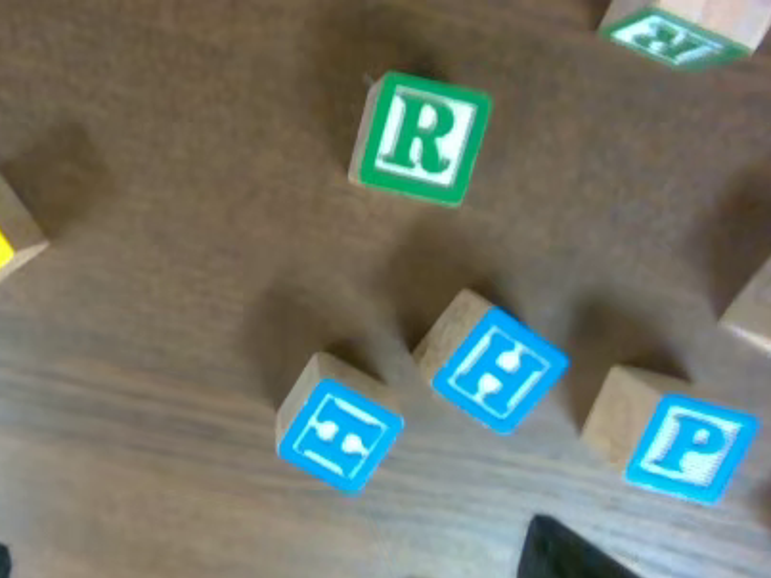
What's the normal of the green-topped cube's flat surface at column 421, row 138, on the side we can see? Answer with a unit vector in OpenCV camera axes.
(0.14, 0.18, -0.97)

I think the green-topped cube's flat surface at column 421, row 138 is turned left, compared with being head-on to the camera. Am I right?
no

